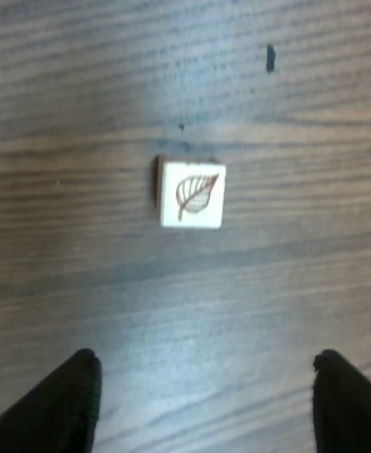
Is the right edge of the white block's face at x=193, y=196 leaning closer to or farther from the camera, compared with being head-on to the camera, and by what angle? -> farther from the camera by 8°
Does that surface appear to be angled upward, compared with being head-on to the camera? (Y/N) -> N
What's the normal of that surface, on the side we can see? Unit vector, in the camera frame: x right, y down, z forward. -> (0.12, 0.27, -0.95)
